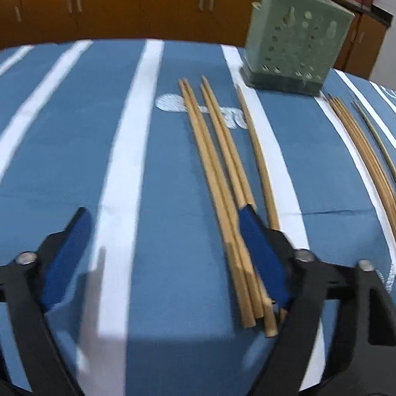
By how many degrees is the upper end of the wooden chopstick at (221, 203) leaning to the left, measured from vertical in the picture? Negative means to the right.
15

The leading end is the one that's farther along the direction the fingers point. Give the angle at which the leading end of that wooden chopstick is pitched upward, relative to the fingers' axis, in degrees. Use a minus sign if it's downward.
31

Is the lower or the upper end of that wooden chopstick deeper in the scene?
The upper end.

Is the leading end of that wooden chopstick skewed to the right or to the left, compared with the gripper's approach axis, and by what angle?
6° to the left.

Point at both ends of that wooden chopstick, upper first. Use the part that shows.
(184, 79) and (249, 327)

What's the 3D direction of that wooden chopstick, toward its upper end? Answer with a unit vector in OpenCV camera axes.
(-0.18, -0.85, 0.50)

